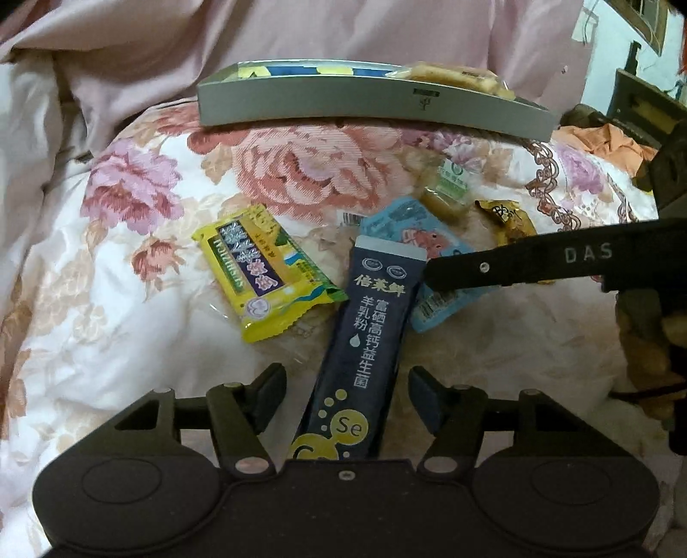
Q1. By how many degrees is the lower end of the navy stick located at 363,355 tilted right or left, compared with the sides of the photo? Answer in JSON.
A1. {"direction": "left", "degrees": 16}

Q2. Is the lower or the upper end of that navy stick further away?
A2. Upper

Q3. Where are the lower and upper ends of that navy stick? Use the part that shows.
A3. 329,470 and 395,240

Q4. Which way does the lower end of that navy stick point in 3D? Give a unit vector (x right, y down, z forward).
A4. x=-0.28, y=0.76, z=-0.58

